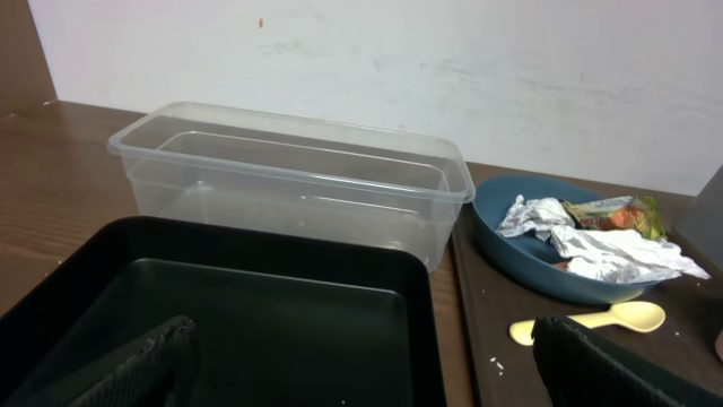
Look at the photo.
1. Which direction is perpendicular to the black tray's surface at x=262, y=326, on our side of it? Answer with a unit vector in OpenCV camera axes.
x=0.12, y=-0.84, z=-0.52
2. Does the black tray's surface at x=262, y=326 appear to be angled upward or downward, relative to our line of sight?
Up.
